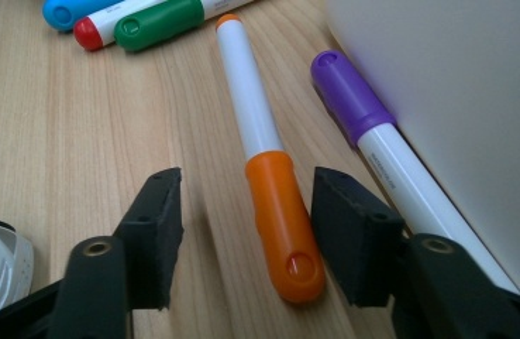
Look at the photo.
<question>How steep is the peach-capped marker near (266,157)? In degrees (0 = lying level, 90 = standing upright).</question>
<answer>0 degrees</answer>
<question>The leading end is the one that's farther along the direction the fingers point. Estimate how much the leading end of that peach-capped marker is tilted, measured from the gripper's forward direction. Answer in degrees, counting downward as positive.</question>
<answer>-41</answer>
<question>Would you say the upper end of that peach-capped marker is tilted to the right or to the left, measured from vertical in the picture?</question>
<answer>Left</answer>
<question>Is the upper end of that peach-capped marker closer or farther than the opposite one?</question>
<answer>Farther</answer>
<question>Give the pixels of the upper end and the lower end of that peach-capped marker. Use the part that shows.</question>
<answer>(225,15) and (306,300)</answer>
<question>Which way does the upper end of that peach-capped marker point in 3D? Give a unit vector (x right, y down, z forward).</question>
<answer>x=-0.22, y=-0.85, z=0.49</answer>
